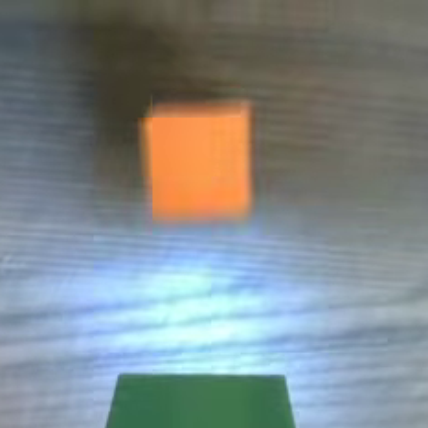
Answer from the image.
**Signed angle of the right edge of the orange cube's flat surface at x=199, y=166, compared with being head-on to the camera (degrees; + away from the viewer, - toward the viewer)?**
2

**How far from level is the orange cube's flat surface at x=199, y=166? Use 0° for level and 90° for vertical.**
7°

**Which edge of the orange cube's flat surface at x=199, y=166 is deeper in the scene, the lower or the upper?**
Lower

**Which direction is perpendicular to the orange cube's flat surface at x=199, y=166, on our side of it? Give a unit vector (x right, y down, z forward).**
(0.05, 0.27, -0.96)

